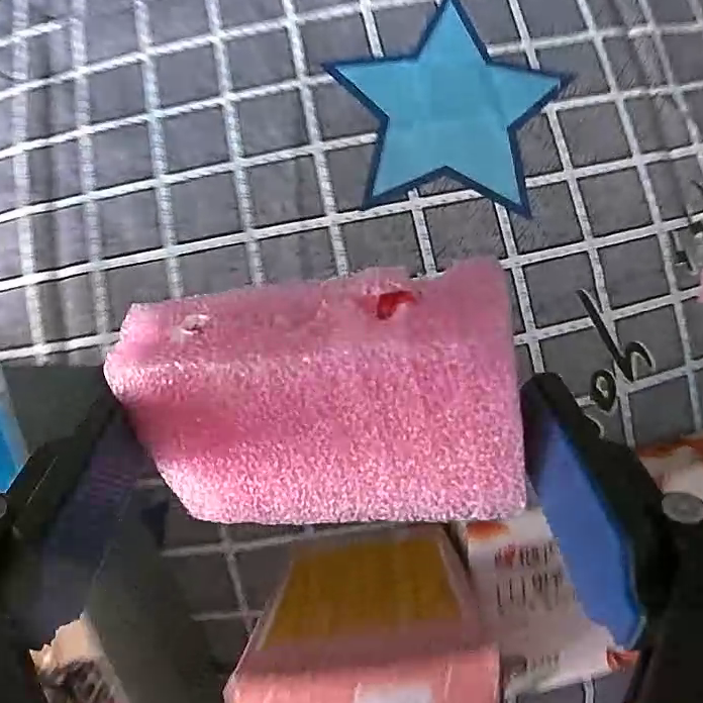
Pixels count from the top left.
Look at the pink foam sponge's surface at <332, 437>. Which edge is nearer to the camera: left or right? The right edge
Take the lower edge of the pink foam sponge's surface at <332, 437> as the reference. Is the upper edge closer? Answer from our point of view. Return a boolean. True
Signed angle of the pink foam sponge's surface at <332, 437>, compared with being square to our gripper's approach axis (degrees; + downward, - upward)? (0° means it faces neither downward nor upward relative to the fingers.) 14
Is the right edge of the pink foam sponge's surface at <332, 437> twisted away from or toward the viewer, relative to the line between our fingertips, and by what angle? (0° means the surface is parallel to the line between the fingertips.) 8 degrees toward the viewer
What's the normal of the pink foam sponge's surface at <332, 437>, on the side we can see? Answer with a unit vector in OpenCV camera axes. (-0.10, 0.66, -0.75)
